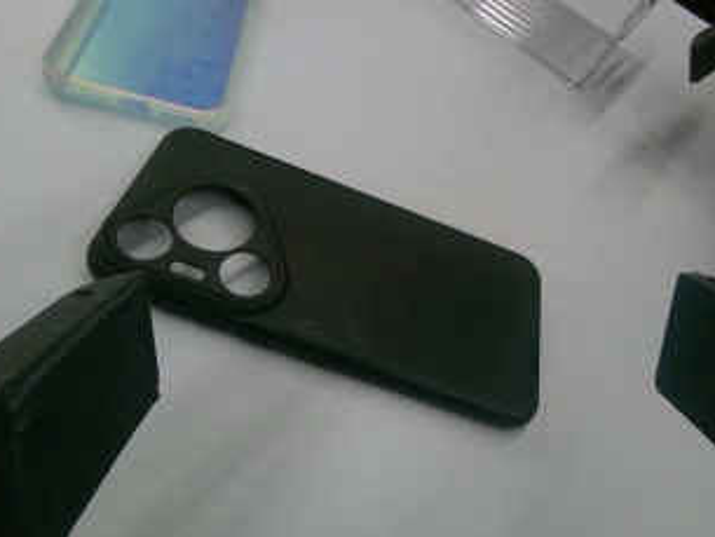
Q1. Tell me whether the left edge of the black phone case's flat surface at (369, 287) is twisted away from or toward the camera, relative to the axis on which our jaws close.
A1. Toward

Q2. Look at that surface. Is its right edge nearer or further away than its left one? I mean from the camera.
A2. Further away

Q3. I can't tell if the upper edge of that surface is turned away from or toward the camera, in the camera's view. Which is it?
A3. Away

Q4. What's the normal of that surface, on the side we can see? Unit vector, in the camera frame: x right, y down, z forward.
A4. x=0.29, y=-0.53, z=-0.80

